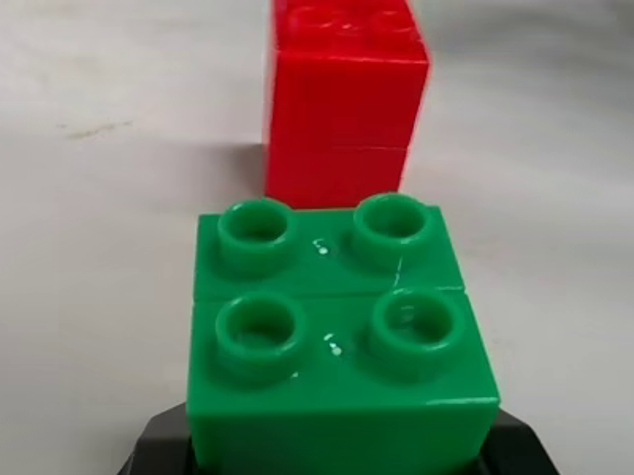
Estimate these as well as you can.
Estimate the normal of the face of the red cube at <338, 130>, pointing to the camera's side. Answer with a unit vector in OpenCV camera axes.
x=0.03, y=0.60, z=-0.80
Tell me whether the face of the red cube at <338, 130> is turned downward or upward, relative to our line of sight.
Down
